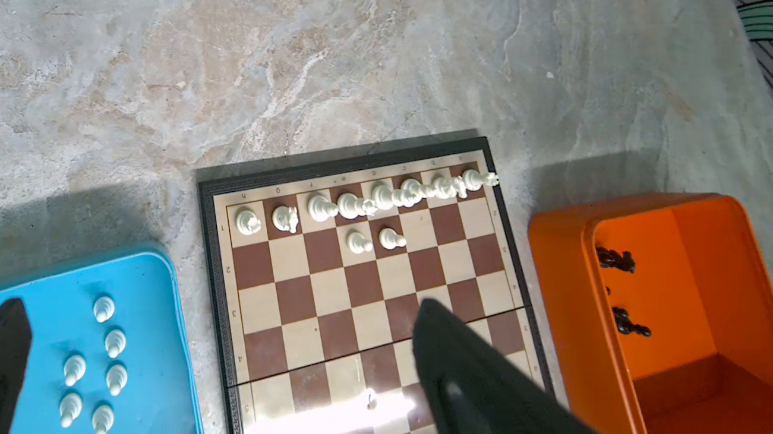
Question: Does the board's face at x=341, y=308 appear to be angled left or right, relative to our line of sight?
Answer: Right

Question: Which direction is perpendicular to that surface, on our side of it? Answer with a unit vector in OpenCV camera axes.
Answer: [0.53, 0.03, -0.85]

